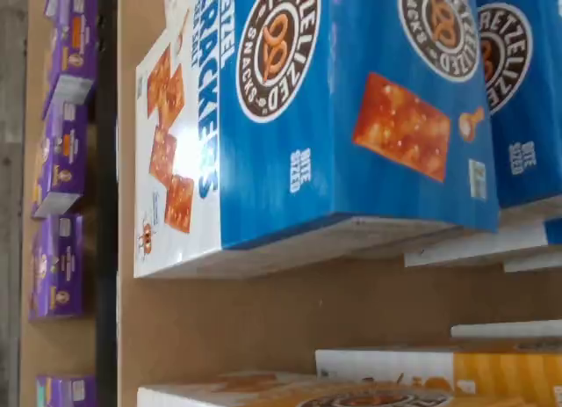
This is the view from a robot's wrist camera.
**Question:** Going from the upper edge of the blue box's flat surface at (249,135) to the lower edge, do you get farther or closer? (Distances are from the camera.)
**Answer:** closer

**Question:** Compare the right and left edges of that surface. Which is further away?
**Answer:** the left edge

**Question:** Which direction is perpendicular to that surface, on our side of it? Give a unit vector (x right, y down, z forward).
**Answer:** [-0.85, -0.12, -0.52]

